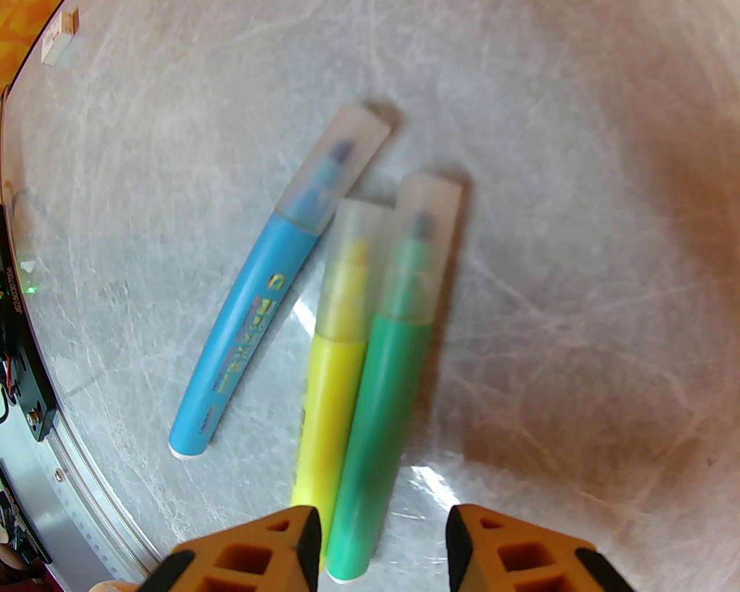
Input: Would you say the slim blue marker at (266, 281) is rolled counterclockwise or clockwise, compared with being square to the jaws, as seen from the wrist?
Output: CW
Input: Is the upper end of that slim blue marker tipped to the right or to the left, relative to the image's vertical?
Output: Right
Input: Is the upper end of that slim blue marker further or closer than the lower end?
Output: Closer
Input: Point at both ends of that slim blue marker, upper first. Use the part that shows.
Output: (371, 112) and (181, 459)
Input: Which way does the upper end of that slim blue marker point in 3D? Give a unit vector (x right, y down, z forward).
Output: (0.53, -0.83, -0.17)
